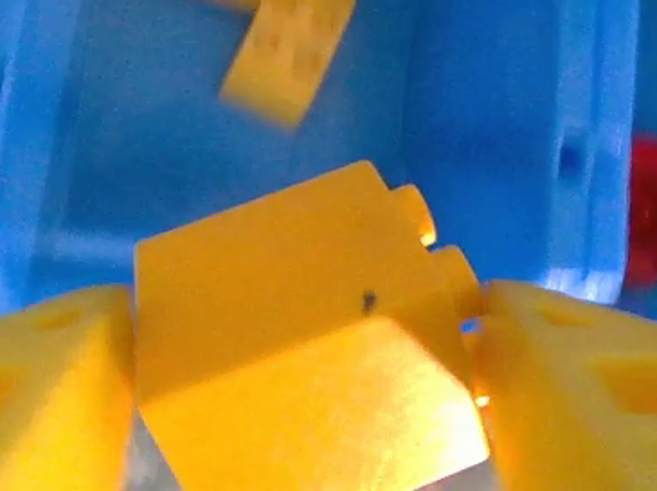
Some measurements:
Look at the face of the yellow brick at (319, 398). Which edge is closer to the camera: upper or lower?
the upper edge
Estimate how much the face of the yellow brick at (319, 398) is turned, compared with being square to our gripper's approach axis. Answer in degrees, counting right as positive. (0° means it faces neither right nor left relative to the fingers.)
10
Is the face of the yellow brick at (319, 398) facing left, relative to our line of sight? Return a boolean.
false
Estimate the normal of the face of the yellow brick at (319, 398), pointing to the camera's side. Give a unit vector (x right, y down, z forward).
(0.21, 0.55, -0.81)
